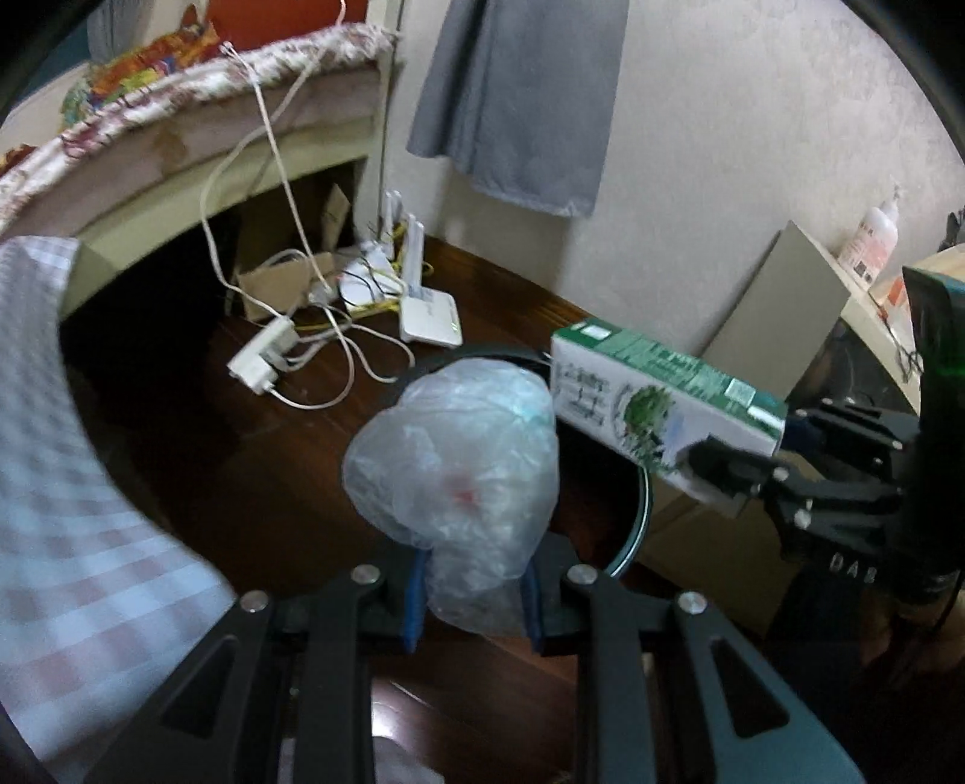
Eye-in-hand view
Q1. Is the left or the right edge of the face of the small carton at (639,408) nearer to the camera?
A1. Right

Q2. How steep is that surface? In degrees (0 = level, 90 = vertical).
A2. 76°

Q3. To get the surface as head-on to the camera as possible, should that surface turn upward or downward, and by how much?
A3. Turn it up by 16°

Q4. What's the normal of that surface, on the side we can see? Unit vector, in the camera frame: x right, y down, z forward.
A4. [-0.72, 0.23, -0.66]

